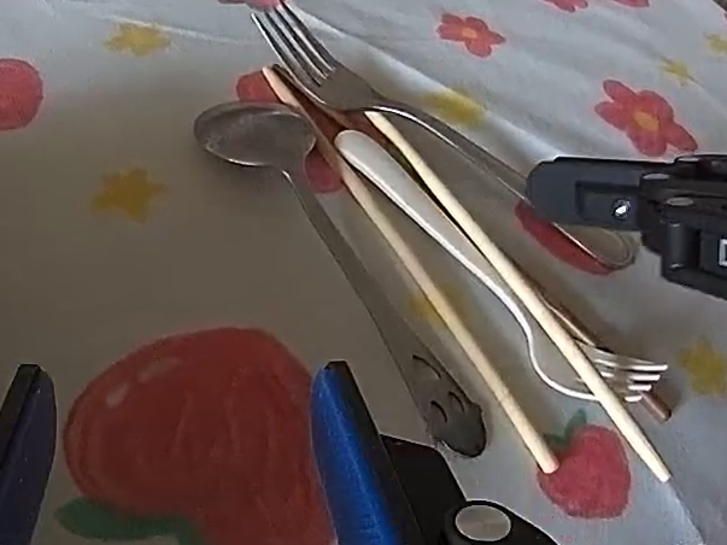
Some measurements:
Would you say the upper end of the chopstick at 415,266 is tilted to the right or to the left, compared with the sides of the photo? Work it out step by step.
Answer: Ends: upper 272,63; lower 548,474
Result: to the left
